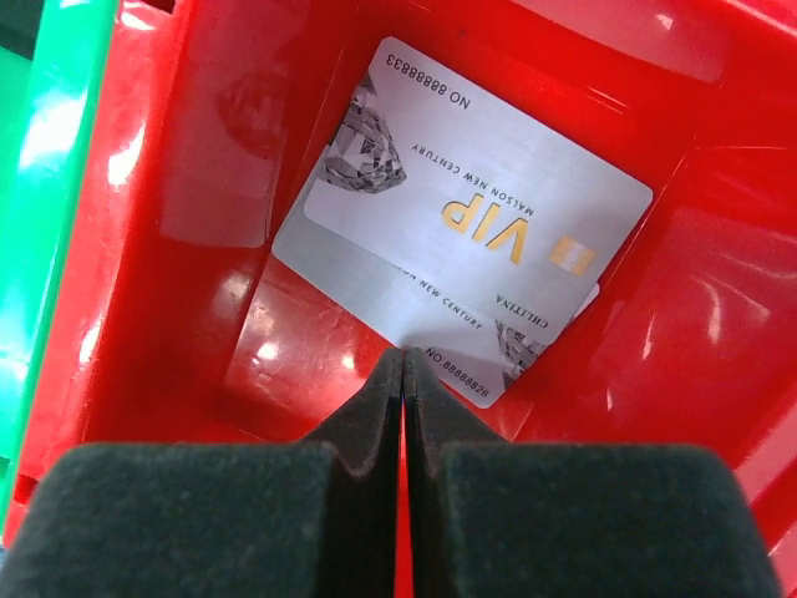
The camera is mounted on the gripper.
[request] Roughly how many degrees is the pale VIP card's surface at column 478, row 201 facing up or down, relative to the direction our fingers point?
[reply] up by 39 deg
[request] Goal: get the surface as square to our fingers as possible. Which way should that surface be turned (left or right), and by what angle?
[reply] turn it right by 4 deg
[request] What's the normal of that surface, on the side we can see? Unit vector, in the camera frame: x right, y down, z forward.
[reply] [-0.07, 0.20, -0.98]
